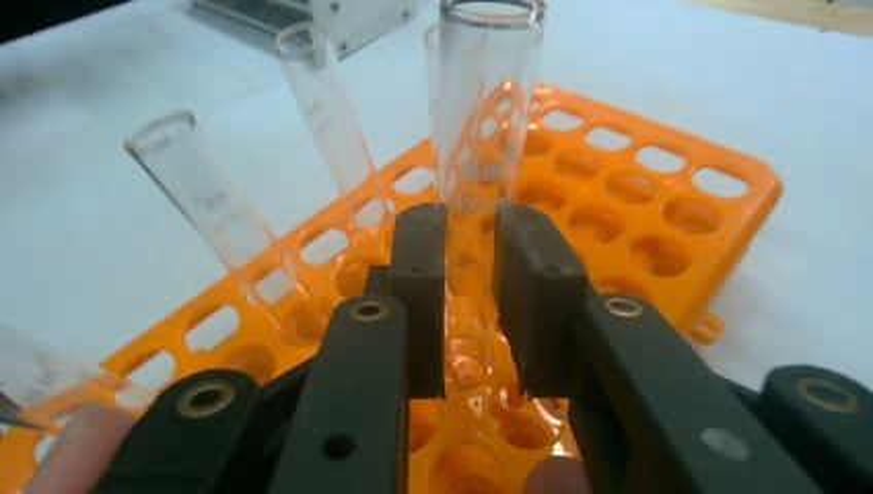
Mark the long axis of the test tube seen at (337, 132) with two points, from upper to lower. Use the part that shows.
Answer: (293, 24) and (375, 226)
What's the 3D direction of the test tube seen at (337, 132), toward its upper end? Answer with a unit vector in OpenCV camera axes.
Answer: (-0.14, -0.58, -0.80)
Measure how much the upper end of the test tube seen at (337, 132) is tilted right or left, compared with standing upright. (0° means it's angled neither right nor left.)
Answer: 4 degrees left.
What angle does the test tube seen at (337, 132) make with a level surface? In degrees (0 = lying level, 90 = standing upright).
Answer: 85 degrees.
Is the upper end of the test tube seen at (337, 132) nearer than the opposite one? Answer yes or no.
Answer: Yes.
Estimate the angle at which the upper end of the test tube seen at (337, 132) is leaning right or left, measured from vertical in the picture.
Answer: 22 degrees left.
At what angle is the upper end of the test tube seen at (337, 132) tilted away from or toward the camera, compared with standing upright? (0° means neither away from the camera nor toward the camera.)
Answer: 4 degrees toward.
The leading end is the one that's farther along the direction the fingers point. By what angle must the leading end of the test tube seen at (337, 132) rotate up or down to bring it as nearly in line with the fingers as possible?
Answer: Turn it 54 degrees up.
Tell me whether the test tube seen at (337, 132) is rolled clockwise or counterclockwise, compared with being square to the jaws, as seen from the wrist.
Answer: Counterclockwise.
